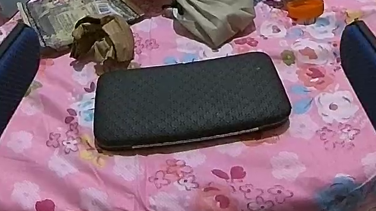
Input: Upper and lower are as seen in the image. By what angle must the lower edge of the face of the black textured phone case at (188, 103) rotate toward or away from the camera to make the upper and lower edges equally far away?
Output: Turn it away from the camera by 36 deg
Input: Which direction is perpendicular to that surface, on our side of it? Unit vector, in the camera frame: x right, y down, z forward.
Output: x=-0.06, y=-0.59, z=-0.81
